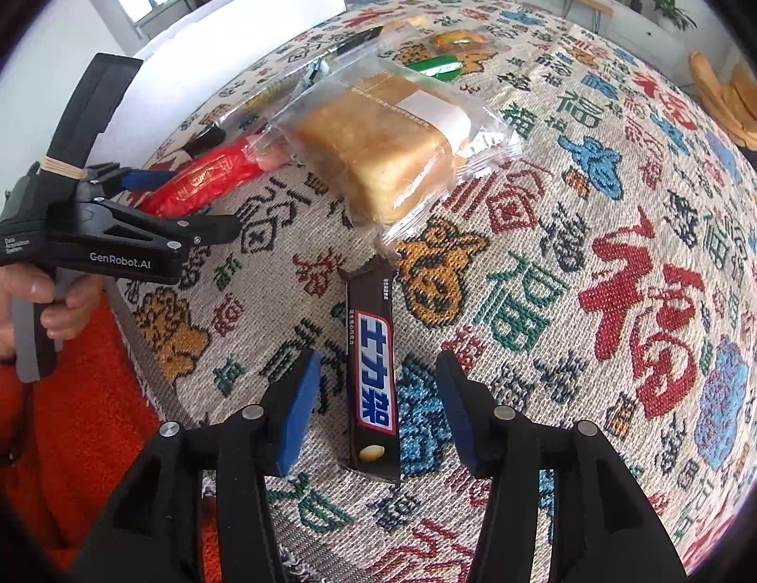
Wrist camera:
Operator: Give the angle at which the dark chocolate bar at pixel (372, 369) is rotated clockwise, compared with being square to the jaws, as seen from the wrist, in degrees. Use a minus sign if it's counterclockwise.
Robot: -3
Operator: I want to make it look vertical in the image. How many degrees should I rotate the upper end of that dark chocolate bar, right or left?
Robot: turn it right by 3°
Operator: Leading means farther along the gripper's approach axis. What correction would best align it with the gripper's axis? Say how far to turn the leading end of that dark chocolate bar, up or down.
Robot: turn it down by 53°
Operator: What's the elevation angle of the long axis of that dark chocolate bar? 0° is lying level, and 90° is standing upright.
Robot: 1°
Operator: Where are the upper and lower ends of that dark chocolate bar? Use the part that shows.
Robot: (367, 256) and (377, 481)
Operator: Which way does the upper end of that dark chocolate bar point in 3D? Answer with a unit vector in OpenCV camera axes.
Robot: [-0.05, -0.94, 0.34]
